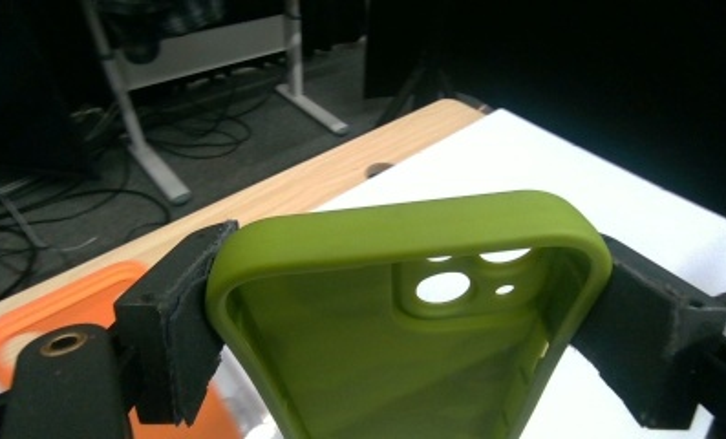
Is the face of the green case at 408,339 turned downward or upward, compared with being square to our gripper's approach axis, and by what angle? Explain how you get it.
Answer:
Normal (right, down, forward): [0.09, 0.58, -0.81]
Fingers: [-0.01, -0.30, 0.95]
Result: Downward by 18 degrees
